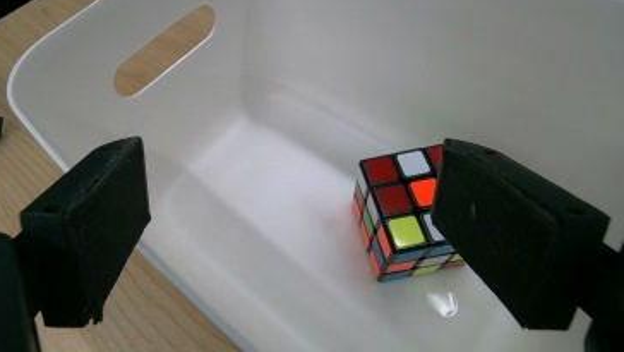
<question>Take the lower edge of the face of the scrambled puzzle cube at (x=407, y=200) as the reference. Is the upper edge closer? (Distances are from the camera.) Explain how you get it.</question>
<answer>Normal (right, down, forward): [-0.03, -0.49, -0.87]
Result: No.</answer>
